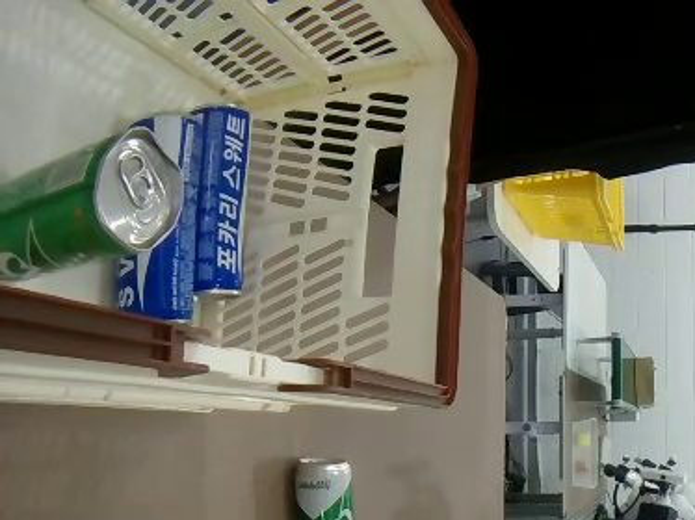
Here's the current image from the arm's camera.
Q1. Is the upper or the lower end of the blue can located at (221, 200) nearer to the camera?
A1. lower

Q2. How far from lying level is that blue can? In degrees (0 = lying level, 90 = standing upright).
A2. 2 degrees

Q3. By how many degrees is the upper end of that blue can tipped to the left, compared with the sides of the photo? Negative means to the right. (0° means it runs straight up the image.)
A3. -3

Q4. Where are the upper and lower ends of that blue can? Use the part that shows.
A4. (229, 104) and (218, 297)

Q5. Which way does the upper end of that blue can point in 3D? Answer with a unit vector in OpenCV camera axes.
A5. x=0.00, y=-0.99, z=0.12

